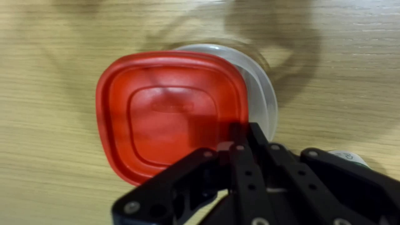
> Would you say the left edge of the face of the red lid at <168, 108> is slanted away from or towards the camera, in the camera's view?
Away from the camera.
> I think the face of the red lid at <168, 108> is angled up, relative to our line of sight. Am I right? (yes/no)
No.
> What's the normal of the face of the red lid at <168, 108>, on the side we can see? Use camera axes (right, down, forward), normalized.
(-0.11, 0.41, -0.91)
